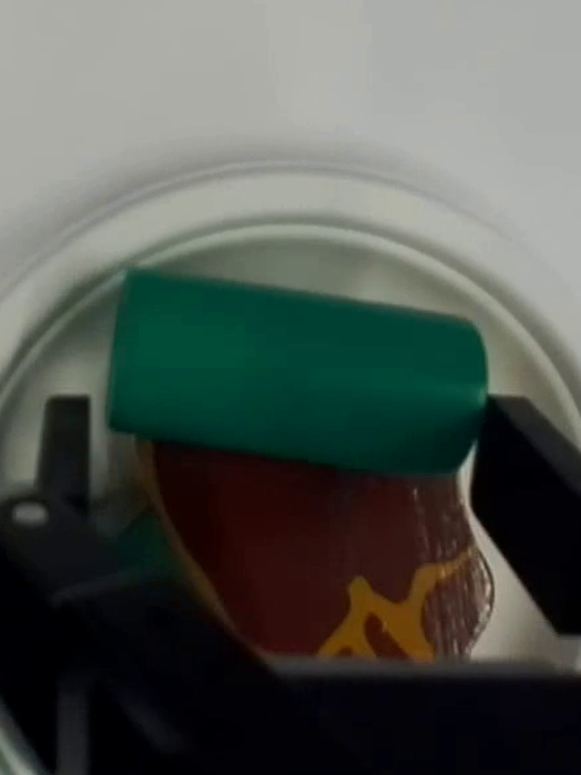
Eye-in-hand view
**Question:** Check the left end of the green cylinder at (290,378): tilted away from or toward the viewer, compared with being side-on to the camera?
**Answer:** toward

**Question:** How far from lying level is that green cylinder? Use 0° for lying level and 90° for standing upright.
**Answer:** 10 degrees

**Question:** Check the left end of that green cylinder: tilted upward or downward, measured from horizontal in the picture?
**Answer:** up

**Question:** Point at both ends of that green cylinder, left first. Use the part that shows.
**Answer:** (111,350) and (484,409)

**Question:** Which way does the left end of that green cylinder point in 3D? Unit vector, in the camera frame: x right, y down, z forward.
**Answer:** (-0.98, -0.15, -0.14)

